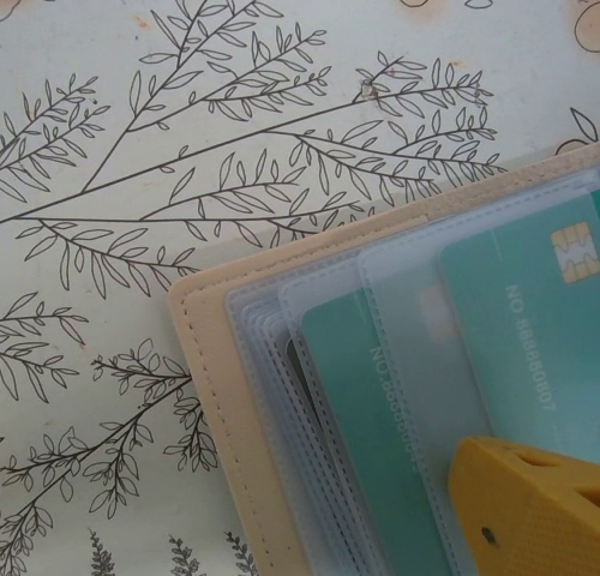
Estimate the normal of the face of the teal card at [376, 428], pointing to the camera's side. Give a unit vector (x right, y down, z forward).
x=0.22, y=0.03, z=-0.97
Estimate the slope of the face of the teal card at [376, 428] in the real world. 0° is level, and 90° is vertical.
1°
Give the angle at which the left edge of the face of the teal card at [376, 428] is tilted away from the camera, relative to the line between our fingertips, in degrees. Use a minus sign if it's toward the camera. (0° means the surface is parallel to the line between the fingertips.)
-3
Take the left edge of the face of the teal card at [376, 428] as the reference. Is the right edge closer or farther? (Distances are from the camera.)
farther
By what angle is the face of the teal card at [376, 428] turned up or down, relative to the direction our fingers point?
23° up
